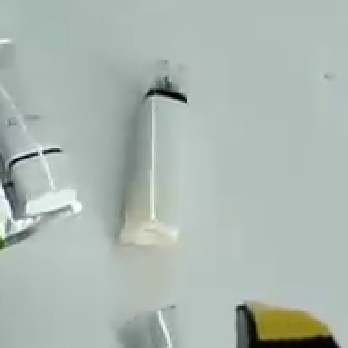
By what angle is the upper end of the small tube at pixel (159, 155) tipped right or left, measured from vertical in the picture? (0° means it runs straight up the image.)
7° right
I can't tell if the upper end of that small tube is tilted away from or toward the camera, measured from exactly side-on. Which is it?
Away
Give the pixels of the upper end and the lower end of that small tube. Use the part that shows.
(168, 63) and (147, 246)
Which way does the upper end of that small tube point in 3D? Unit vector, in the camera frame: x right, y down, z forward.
[0.08, -0.84, 0.53]
